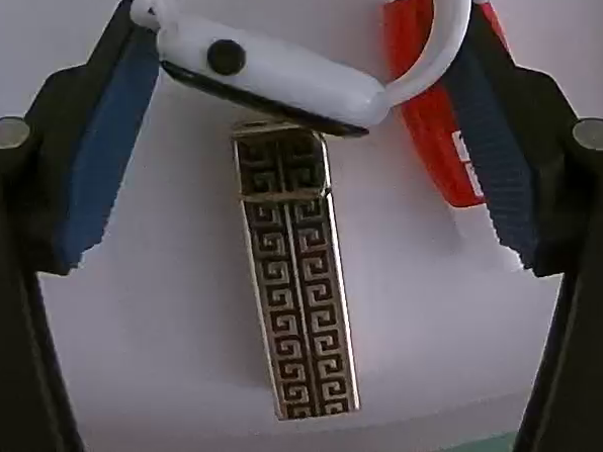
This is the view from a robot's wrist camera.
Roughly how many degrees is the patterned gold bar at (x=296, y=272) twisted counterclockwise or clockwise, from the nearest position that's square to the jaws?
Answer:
counterclockwise by 8 degrees
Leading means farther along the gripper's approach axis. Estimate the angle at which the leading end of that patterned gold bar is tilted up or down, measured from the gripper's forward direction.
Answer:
up by 60 degrees
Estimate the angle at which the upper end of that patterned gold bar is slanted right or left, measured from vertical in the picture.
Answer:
left by 8 degrees
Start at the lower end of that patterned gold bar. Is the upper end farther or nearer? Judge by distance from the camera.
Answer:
nearer
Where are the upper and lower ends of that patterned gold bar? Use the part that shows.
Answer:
(x=276, y=122) and (x=319, y=418)
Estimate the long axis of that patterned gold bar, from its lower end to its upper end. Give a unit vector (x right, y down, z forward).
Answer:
x=-0.12, y=-0.93, z=-0.34
